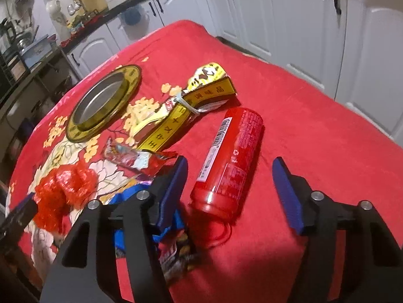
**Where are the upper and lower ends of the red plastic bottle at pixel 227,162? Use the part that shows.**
245,108 and 209,216

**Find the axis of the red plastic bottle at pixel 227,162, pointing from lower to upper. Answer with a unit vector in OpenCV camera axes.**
x=0.37, y=-0.86, z=0.35

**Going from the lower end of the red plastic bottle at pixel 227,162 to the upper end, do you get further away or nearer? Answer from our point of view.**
Further away

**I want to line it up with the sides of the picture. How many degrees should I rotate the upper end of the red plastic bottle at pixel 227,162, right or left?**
Turn it 19 degrees left

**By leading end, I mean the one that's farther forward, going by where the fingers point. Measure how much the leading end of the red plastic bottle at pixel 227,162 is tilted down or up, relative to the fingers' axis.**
39 degrees up

